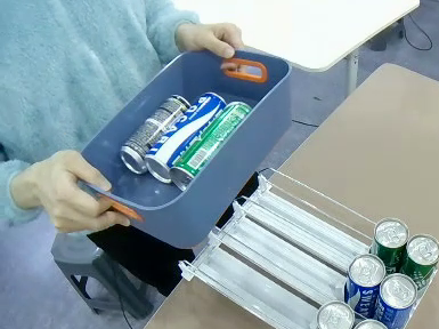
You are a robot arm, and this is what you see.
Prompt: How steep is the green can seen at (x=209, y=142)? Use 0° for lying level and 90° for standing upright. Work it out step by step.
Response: Ends: upper (x=244, y=101); lower (x=175, y=184)
Axis, lower to upper (right, down, forward): (0.57, -0.72, 0.41)
Up: (-0.21, -0.65, -0.73)
Result: 3°.

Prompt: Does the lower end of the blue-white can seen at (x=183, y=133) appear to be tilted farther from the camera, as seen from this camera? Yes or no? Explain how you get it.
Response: Ends: lower (x=149, y=172); upper (x=219, y=95)
Axis, upper to lower (right, down, forward): (-0.60, 0.70, -0.39)
Result: No.

